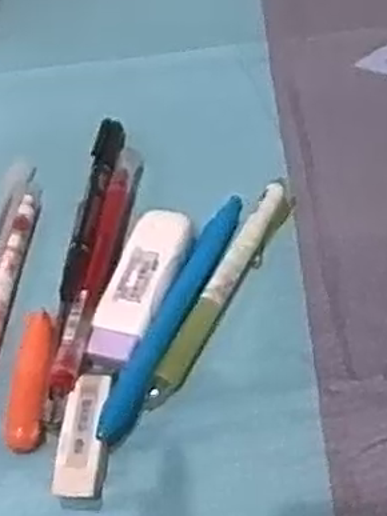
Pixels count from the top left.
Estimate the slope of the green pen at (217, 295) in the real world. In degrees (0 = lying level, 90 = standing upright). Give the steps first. Ends: upper (284, 184); lower (148, 405)
Axis, lower to upper (right, down, forward): (0.46, -0.70, 0.55)
Up: (-0.12, -0.68, -0.73)
Result: 1 degree
